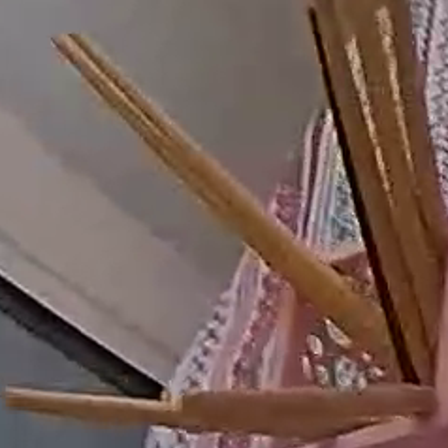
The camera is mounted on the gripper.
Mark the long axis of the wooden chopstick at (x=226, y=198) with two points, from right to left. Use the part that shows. (x=399, y=355) and (x=62, y=34)
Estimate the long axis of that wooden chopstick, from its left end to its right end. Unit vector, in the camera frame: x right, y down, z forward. x=0.73, y=0.66, z=-0.20
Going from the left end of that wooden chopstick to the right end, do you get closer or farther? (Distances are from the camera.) Closer
